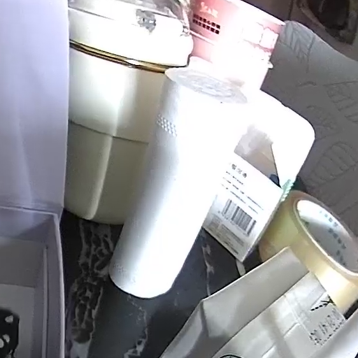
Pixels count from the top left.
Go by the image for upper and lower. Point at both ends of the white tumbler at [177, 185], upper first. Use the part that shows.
[213, 74] and [129, 293]

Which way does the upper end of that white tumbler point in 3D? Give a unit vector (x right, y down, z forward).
[0.36, -0.81, -0.46]

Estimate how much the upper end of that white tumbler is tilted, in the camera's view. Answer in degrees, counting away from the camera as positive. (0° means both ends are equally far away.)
-31

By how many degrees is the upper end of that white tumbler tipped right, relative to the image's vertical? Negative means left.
21

